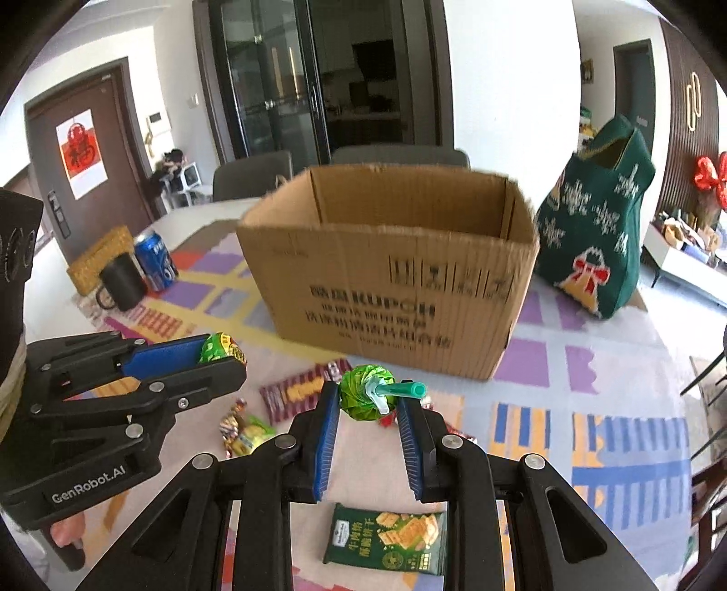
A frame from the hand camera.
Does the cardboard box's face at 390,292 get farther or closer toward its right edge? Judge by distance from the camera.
closer
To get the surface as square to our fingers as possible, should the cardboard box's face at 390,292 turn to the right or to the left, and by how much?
turn it to the right by 23°
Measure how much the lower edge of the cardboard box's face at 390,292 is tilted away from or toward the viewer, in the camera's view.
away from the viewer by 43°
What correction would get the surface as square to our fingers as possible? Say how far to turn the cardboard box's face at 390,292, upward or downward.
turn it upward by 33°
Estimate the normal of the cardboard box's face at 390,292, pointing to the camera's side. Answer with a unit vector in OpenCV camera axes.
x=-0.34, y=0.66, z=-0.67
